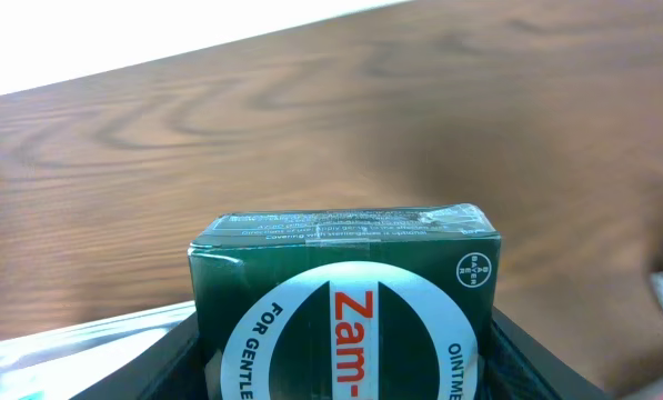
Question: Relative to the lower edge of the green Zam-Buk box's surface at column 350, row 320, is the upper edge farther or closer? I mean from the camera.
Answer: Closer

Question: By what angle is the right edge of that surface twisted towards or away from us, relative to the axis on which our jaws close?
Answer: Away from us by 3 degrees

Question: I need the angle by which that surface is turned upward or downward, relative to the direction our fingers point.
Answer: Upward by 12 degrees

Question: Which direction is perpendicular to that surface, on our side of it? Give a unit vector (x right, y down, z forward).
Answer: (-0.01, 0.22, -0.97)

